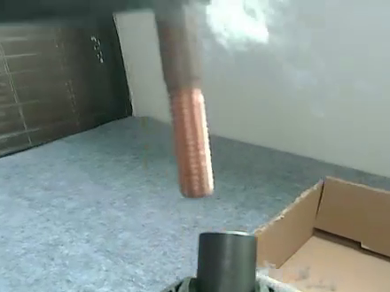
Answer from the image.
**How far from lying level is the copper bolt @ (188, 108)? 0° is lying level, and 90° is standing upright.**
72°.

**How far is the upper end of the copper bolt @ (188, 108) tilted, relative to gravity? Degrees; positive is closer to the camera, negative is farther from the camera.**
-18

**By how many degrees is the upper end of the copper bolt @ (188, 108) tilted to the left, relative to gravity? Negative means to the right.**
0

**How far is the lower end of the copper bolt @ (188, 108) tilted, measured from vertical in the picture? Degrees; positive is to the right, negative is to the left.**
8

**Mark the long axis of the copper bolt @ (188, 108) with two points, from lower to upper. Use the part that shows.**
(200, 197) and (174, 6)

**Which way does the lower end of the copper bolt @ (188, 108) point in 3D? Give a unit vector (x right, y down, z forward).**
[0.12, 0.99, 0.03]

